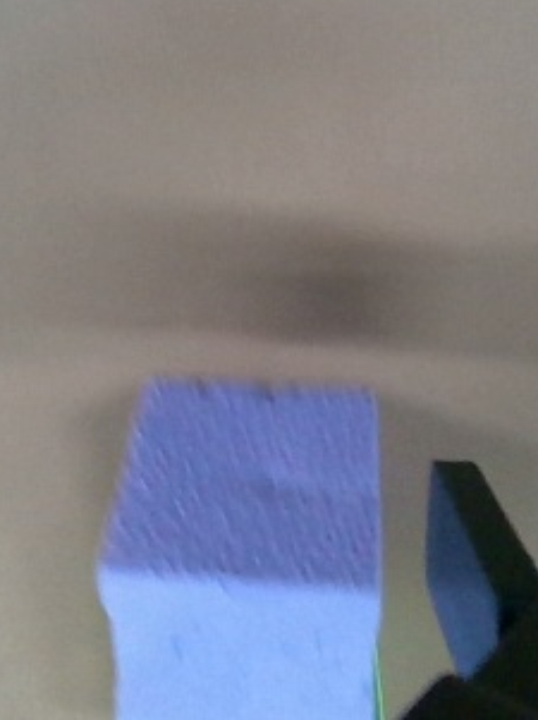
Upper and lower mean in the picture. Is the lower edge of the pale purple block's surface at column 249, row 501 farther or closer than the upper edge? closer
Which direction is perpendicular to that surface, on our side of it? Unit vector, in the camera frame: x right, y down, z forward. (0.02, -0.81, -0.59)
